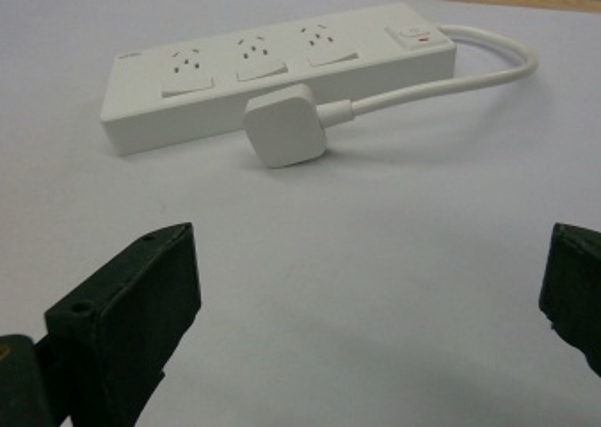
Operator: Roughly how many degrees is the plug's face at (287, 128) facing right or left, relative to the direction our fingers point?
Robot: right by 2°
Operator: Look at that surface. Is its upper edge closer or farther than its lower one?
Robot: closer
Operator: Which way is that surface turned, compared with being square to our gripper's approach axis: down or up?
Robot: down
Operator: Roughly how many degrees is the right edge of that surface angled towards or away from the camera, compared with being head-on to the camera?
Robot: towards by 5°
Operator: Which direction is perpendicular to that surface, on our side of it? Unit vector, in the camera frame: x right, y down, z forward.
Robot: (-0.04, 0.66, -0.75)
